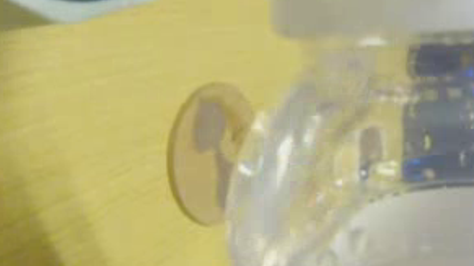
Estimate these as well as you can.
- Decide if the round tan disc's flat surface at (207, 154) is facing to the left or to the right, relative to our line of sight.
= right
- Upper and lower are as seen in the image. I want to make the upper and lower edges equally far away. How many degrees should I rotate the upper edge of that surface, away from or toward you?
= turn it 6° away from me
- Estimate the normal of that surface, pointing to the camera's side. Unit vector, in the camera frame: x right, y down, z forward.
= (0.89, 0.04, -0.45)
